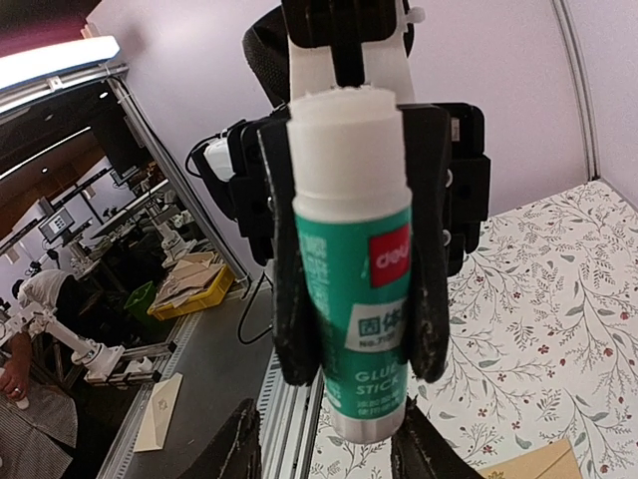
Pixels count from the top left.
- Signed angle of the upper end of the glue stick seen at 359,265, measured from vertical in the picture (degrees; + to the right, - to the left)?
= -4
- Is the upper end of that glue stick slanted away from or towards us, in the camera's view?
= Towards.
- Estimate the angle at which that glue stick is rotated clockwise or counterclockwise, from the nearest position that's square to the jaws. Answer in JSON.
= {"direction": "CCW", "degrees": 5}
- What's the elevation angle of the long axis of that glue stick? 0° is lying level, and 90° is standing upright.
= 69 degrees.
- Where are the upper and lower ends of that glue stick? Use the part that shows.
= 344,88 and 367,443
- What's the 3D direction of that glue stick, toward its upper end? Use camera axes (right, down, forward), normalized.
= x=-0.11, y=-0.91, z=-0.40
